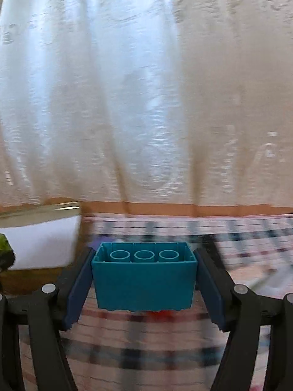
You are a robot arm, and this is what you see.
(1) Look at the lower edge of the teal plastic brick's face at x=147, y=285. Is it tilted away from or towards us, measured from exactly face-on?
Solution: Away.
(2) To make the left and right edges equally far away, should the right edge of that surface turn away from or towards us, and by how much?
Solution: 0 deg.
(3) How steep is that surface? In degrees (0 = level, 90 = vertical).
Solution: 74 deg.
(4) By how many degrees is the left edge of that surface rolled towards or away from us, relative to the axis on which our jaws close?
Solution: 1 deg away.
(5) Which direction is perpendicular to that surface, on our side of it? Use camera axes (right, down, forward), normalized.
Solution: [-0.01, 0.17, -0.99]
